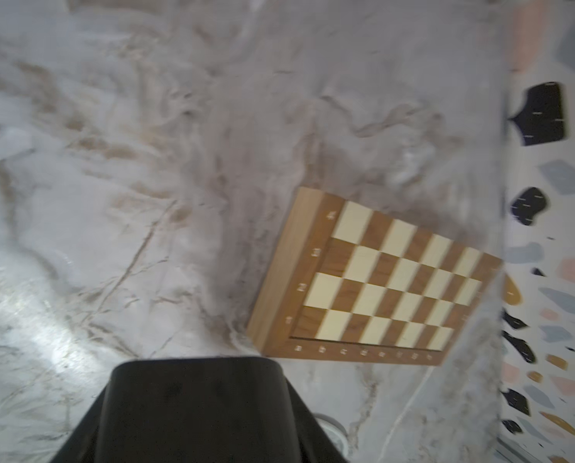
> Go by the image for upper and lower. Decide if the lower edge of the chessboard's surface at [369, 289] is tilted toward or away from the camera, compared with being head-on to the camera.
away from the camera
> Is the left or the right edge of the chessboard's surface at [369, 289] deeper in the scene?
the right edge
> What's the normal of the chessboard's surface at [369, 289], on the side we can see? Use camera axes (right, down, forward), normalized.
x=0.57, y=0.29, z=-0.77
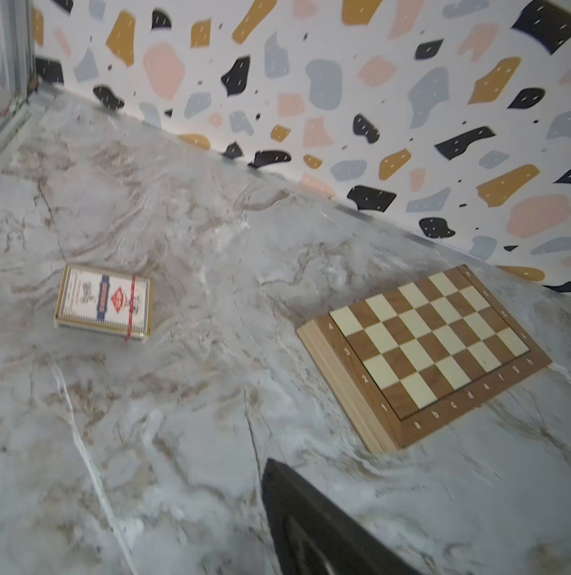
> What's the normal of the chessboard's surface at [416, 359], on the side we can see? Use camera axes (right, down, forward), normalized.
x=0.55, y=-0.50, z=-0.67
